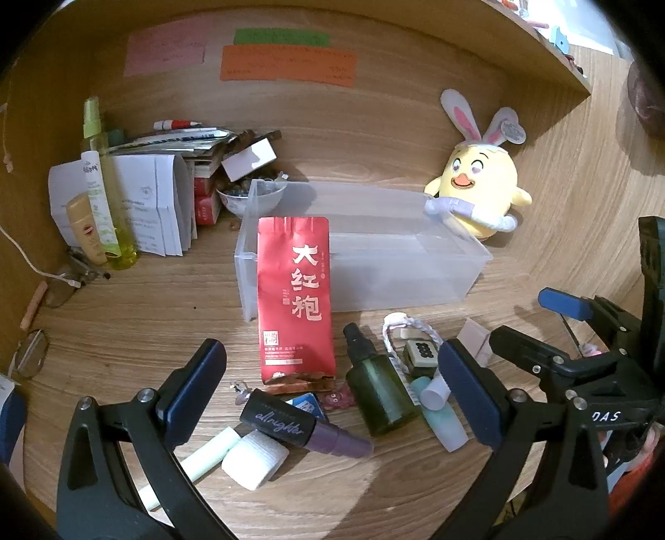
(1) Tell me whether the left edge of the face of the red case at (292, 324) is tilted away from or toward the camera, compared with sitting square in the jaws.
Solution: toward the camera
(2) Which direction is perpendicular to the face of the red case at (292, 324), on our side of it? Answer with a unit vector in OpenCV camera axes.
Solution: [0.20, -0.20, -0.96]
